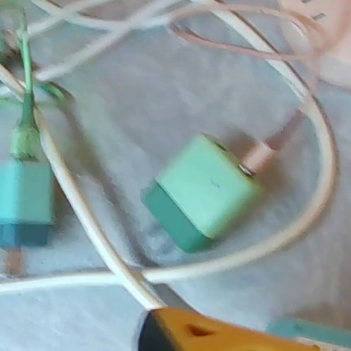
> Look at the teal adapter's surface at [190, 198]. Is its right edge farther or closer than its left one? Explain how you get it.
Normal (right, down, forward): x=-0.41, y=-0.05, z=-0.91
Result: closer
